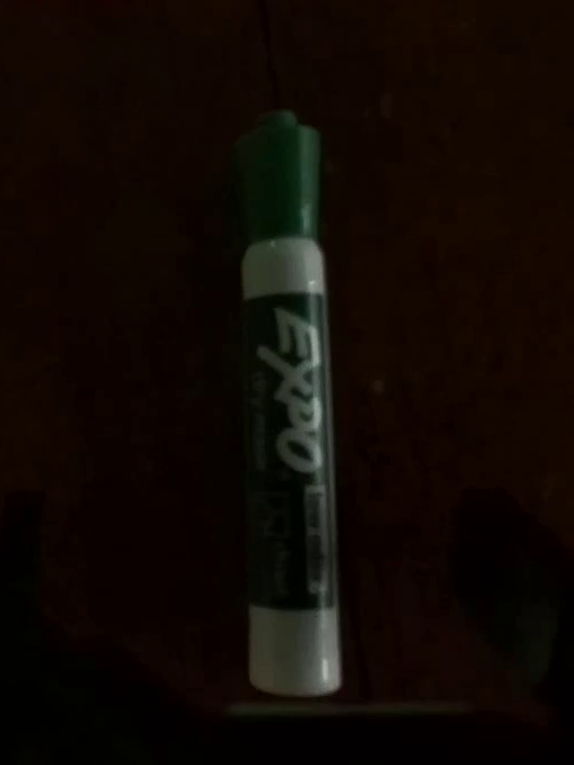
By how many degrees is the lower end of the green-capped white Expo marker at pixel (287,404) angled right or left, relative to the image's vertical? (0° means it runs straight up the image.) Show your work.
Ends: lower (300,696); upper (275,111)
Result: 2 degrees right
